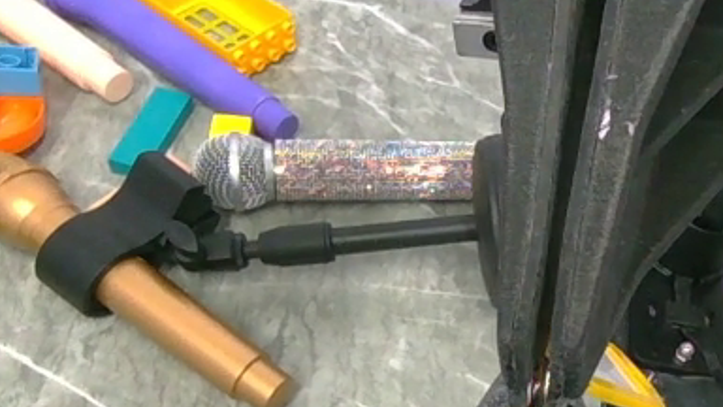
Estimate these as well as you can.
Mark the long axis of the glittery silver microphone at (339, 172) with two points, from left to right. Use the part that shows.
(192, 168) and (473, 176)
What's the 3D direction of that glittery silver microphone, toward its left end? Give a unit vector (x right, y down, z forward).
x=-0.99, y=0.00, z=-0.12
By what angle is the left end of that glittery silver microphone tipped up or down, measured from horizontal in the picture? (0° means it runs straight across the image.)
2 deg up
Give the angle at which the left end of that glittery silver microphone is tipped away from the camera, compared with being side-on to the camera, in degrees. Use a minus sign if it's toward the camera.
-6
